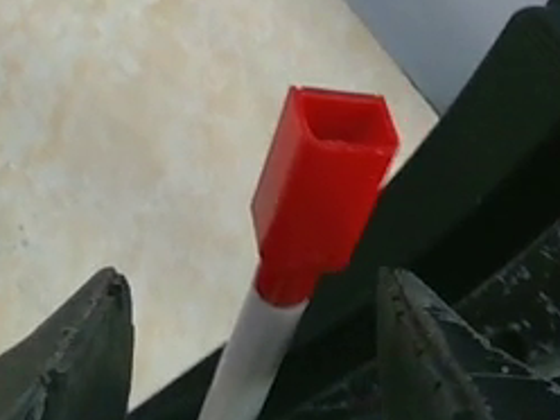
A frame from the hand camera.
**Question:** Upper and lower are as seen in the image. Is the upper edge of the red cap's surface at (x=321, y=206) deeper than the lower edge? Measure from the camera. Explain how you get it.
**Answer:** Normal (right, down, forward): [0.14, 0.70, -0.70]
Result: nope

